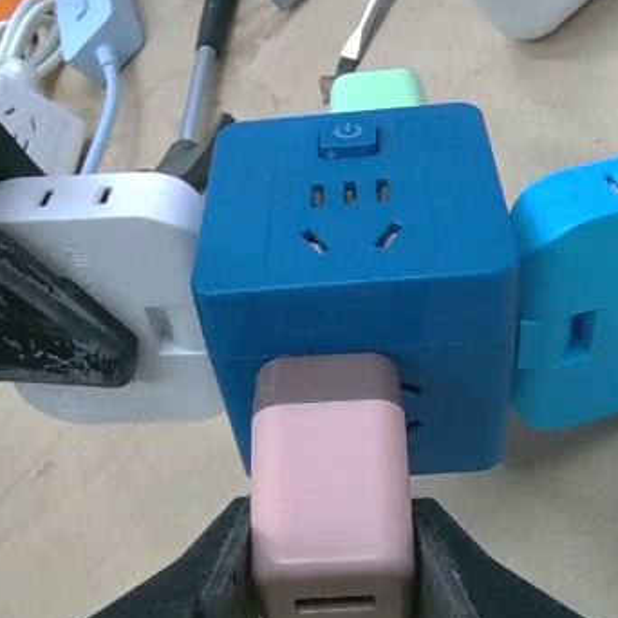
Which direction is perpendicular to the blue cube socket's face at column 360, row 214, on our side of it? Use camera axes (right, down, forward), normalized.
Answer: (-0.12, -0.72, -0.69)
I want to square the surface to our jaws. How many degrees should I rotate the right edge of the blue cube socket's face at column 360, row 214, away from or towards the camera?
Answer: turn it away from the camera by 5°
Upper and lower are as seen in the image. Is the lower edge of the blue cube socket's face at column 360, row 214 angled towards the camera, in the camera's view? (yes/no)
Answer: yes
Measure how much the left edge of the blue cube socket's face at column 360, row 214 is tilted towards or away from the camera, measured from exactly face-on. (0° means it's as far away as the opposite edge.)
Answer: away by 7°
